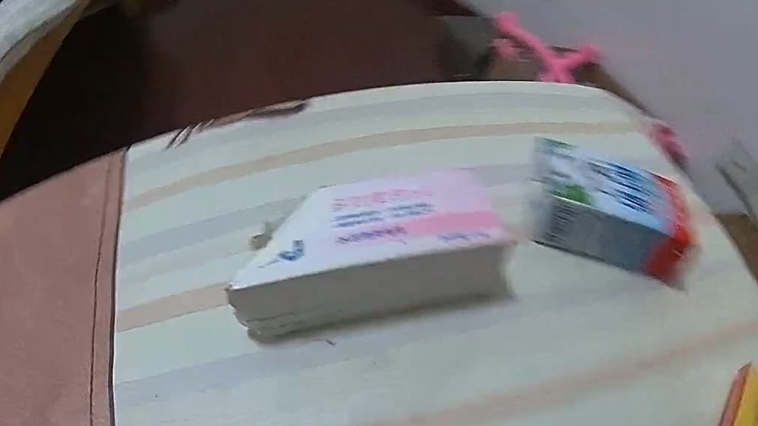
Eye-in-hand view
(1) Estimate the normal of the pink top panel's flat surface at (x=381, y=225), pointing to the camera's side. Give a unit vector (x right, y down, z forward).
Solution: (0.02, -0.69, -0.72)
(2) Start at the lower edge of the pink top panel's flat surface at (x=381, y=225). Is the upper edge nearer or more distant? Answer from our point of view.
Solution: More distant
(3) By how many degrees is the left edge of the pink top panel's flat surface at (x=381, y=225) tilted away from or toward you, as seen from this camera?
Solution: 2° toward
